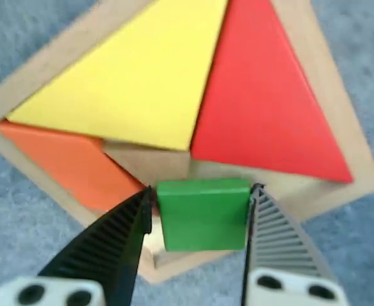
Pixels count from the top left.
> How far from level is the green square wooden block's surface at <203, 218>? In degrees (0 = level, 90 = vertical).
0 degrees
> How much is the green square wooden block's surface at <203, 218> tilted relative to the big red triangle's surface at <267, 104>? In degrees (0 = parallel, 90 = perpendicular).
2 degrees
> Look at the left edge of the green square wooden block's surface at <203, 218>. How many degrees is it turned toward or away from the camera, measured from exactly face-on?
toward the camera by 5 degrees
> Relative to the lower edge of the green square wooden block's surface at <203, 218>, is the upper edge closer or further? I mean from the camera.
closer
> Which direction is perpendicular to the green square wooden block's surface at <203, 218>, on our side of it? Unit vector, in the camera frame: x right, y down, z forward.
[0.03, 0.52, -0.86]
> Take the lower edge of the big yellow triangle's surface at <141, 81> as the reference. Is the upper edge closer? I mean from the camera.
yes
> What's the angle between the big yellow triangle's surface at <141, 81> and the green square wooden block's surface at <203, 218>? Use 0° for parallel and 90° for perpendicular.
1 degree
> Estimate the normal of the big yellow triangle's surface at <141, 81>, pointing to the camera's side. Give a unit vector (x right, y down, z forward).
[0.02, 0.50, -0.87]
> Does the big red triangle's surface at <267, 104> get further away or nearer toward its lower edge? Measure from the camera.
further away
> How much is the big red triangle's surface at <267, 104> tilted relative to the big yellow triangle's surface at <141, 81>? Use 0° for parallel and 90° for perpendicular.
1 degree
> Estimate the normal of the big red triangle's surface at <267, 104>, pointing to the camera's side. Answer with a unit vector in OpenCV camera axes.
[0.04, 0.49, -0.87]
